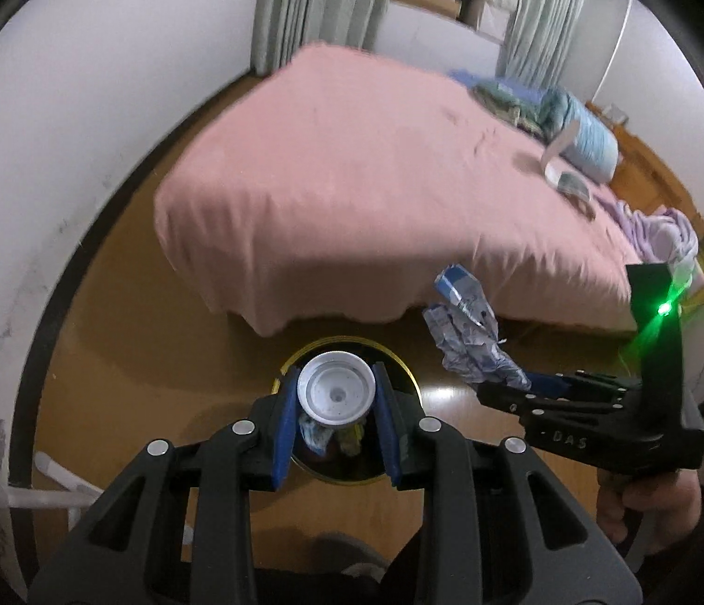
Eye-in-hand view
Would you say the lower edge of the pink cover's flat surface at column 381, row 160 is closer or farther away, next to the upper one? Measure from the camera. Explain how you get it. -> Normal (right, down, forward): (0.24, -0.52, -0.82)
Result: Closer.
